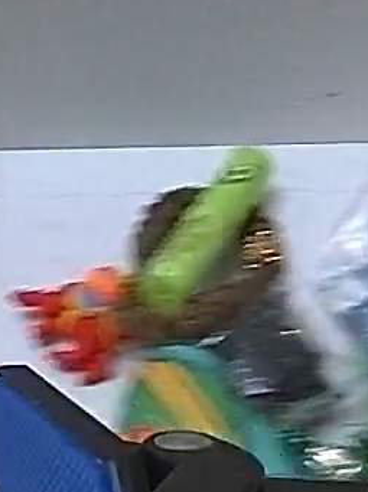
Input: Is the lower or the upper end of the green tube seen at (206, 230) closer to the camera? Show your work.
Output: Ends: upper (264, 151); lower (147, 308)
Axis, lower to upper (right, down, forward): x=0.44, y=-0.55, z=0.71
Result: the lower end
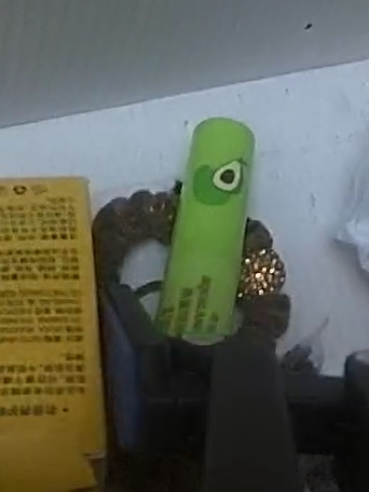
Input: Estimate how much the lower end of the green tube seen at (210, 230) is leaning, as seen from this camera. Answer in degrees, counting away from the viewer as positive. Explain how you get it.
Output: Ends: lower (193, 341); upper (224, 118)
Axis, upper to lower (right, down, forward): x=-0.13, y=0.84, z=-0.52
Result: -33
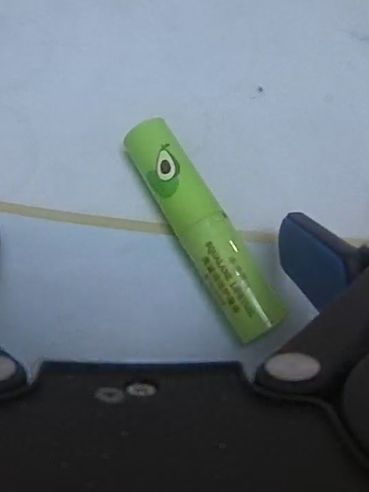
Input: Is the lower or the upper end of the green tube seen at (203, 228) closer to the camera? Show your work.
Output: Ends: upper (139, 124); lower (266, 331)
Axis, lower to upper (right, down, forward): x=-0.50, y=-0.84, z=0.20
Result: the lower end
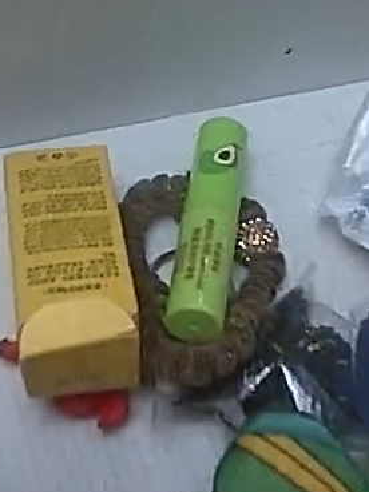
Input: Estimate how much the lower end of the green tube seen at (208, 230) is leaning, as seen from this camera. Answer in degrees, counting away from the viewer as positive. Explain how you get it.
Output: Ends: lower (191, 342); upper (226, 117)
Axis, upper to lower (right, down, forward): x=-0.13, y=0.74, z=-0.66
Result: -43
